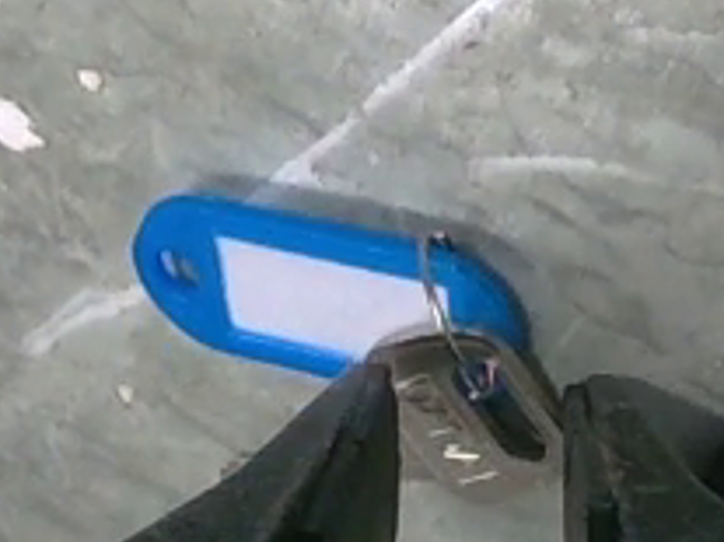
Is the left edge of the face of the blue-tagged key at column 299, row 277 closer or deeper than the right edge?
Deeper
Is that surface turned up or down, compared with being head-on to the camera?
Down
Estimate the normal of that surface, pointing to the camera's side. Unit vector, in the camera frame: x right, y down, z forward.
(-0.50, 0.41, -0.76)
